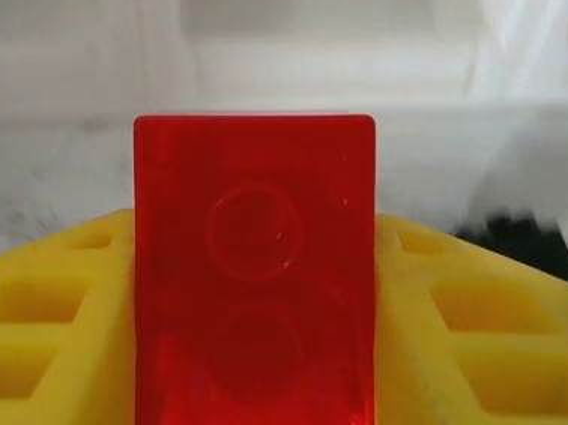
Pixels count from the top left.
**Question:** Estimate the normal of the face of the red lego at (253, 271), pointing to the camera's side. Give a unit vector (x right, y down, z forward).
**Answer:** (0.07, 0.23, -0.97)

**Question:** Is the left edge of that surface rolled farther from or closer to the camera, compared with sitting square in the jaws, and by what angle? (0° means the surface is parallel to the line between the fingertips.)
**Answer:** Closer to the camera by 2 degrees

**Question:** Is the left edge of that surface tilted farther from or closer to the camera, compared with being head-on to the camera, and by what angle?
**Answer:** Closer to the camera by 1 degree

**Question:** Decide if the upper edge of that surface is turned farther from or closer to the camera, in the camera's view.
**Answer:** Closer to the camera

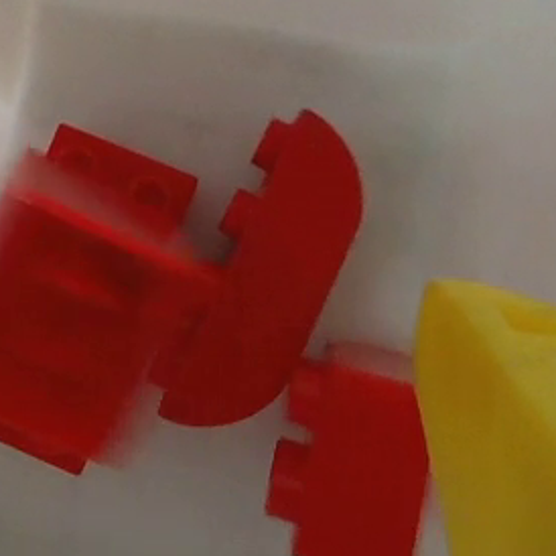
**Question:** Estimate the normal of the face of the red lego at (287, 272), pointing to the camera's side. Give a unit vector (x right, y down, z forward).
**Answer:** (0.02, 0.03, -1.00)

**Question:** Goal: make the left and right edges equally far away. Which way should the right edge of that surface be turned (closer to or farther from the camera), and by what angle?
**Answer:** Turn it closer to the camera by 2 degrees

